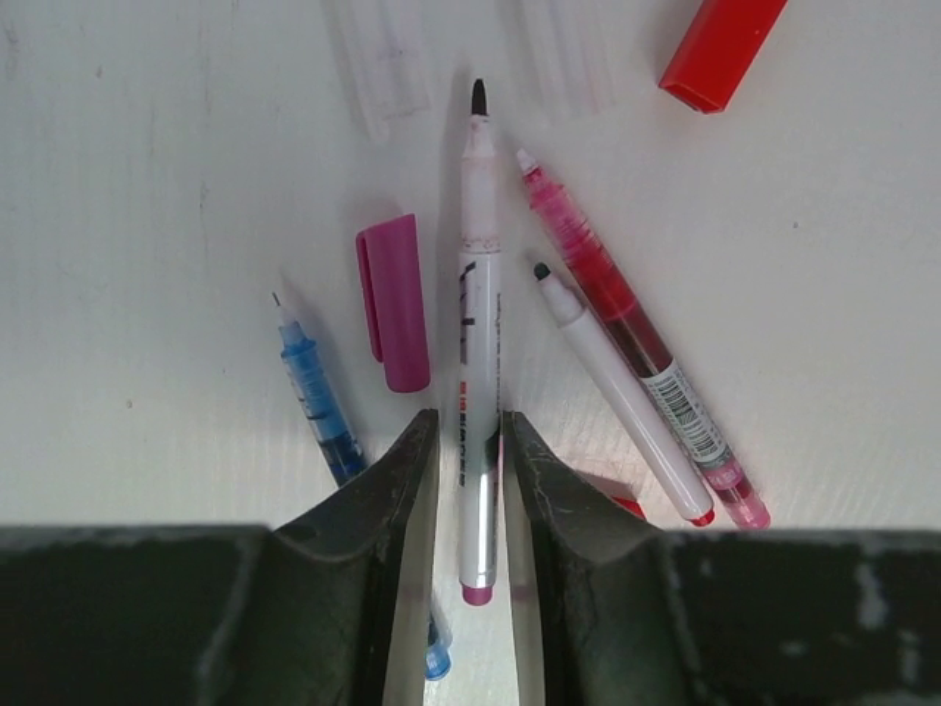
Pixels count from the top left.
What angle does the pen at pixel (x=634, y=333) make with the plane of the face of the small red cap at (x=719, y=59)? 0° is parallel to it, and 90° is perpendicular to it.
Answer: 2 degrees
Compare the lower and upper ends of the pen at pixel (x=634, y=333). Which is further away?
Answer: lower
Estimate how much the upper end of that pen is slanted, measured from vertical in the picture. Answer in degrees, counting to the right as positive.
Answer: -32
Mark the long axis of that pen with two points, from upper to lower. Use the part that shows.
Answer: (x=518, y=151) and (x=758, y=530)
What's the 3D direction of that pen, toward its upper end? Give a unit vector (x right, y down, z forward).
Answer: x=-0.57, y=-0.78, z=-0.24
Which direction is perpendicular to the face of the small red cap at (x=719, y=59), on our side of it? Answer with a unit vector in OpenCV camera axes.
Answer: x=0.00, y=0.33, z=-0.95
